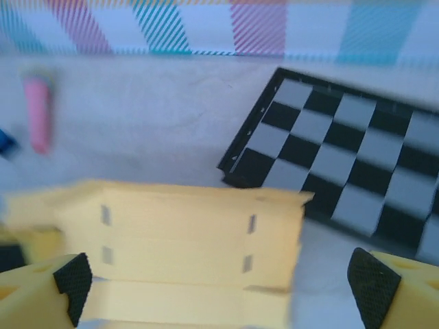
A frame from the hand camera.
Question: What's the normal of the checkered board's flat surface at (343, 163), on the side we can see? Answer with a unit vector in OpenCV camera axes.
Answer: [-0.14, -0.47, -0.87]

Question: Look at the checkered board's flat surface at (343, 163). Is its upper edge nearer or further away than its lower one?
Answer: Further away

